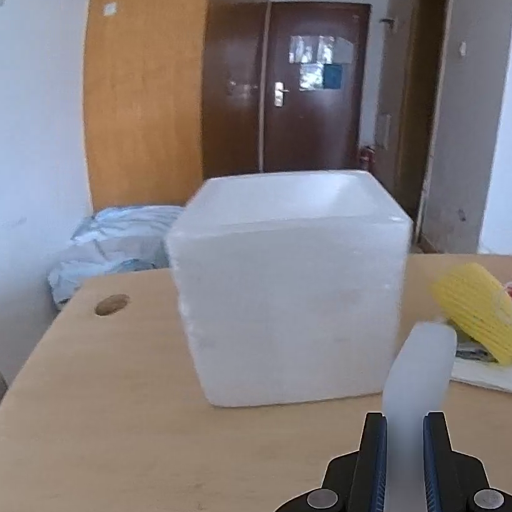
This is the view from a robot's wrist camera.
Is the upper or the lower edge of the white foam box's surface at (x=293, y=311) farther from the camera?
the lower edge
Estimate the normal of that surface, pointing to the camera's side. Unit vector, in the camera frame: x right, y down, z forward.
(-0.07, 0.41, -0.91)
